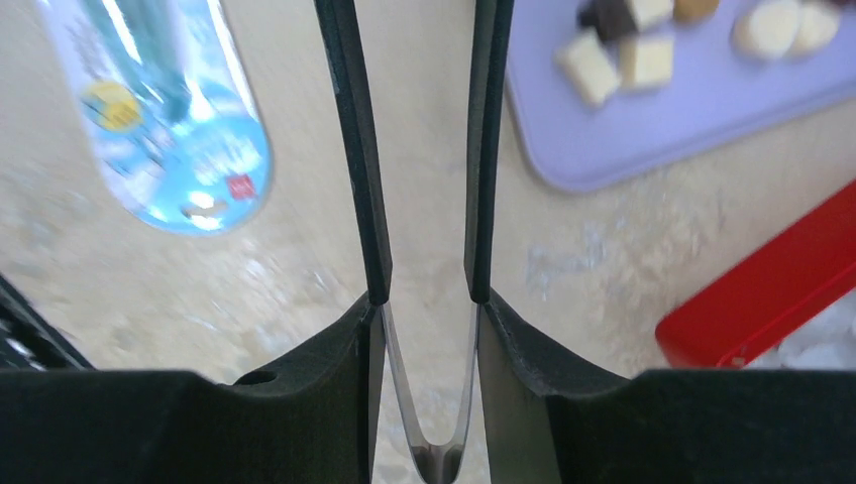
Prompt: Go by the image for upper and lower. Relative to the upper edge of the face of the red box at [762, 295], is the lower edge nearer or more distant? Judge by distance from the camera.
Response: nearer

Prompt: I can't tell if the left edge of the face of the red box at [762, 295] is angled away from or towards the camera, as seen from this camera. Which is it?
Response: away from the camera

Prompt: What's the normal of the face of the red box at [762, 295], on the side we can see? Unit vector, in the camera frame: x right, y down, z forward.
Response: (-0.56, -0.77, -0.30)

